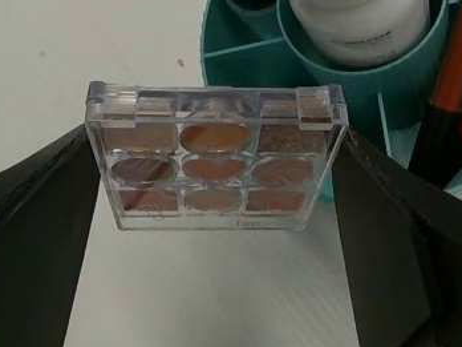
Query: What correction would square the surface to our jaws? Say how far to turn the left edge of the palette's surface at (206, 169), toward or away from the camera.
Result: turn it away from the camera by 2°
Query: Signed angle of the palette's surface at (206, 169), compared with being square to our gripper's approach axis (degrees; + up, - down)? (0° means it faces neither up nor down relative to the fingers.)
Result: 0
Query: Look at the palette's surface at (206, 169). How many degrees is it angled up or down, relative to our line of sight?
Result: down by 60°
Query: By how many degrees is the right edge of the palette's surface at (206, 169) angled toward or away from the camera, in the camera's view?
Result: 0°
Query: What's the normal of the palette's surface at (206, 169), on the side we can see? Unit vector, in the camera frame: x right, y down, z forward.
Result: (0.02, 0.87, -0.49)
